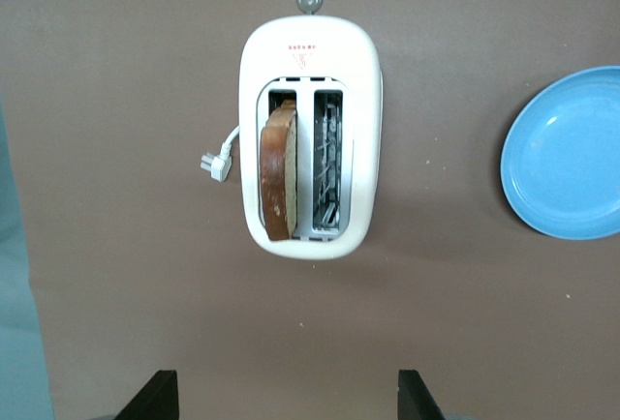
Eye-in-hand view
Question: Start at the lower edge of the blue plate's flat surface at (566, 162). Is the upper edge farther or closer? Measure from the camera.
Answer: Closer.

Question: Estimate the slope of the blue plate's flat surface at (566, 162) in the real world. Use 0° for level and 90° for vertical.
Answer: 1 degree.

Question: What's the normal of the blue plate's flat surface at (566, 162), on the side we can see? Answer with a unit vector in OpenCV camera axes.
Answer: (-0.15, 0.25, -0.96)

